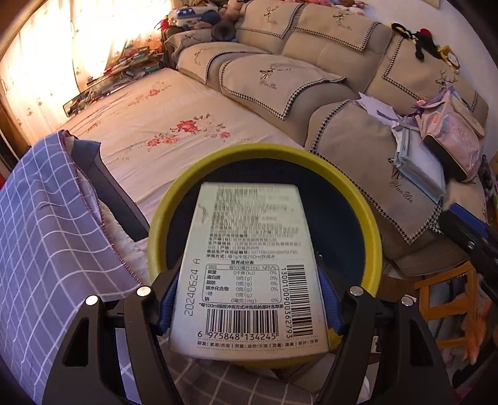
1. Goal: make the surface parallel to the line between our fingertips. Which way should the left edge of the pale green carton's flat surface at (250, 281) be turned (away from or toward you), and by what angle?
turn it 1° away from me
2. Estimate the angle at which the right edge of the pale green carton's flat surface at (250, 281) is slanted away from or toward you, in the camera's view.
2° away from me
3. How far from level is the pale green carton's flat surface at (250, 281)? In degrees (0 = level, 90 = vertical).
15°
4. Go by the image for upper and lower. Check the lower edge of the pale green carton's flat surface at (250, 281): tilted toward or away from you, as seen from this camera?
toward me
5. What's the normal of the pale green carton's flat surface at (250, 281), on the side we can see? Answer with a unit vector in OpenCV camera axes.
(0.03, -0.72, -0.69)
